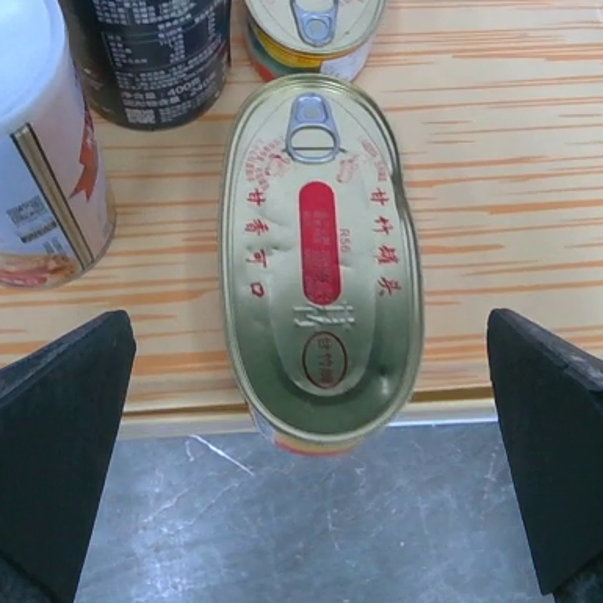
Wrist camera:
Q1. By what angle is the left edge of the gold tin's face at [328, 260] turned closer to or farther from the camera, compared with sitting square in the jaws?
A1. 4 degrees closer

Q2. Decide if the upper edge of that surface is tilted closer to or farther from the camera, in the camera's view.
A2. farther

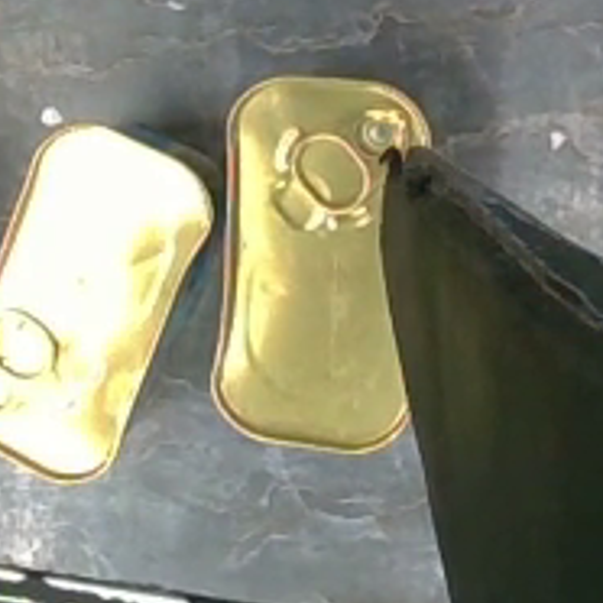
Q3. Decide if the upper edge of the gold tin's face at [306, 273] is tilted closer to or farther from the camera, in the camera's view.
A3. closer

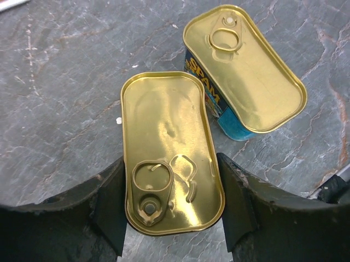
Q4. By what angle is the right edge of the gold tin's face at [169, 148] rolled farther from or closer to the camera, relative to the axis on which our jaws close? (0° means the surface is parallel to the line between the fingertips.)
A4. 1 degree farther

